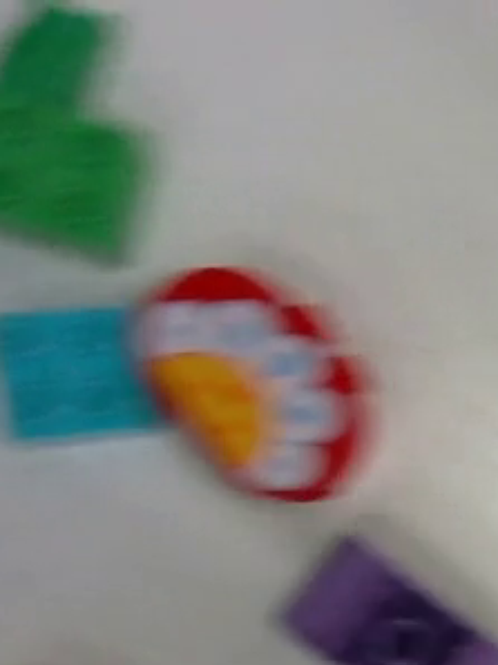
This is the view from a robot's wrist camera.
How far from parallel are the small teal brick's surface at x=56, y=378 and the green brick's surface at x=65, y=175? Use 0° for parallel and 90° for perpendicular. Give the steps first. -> Normal (right, down, forward): [-0.04, -0.21, -0.98]
Other normal: [-0.12, -0.21, -0.97]
Result: 4 degrees
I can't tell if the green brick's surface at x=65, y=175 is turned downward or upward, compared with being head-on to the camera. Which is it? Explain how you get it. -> Normal (right, down, forward): [-0.12, -0.21, -0.97]
Result: upward
